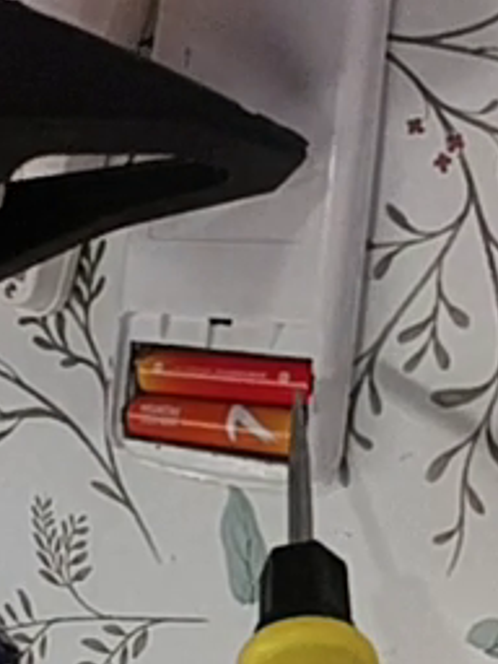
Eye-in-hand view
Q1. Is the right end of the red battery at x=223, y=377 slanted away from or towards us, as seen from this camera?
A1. towards us

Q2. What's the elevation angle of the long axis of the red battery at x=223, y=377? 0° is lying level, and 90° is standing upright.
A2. 2 deg

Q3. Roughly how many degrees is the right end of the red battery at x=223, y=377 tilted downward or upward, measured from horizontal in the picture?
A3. 6 deg downward

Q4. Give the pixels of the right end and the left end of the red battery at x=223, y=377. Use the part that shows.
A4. x=311, y=386 and x=134, y=368

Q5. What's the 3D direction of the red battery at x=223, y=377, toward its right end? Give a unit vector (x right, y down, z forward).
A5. [0.89, 0.07, -0.44]

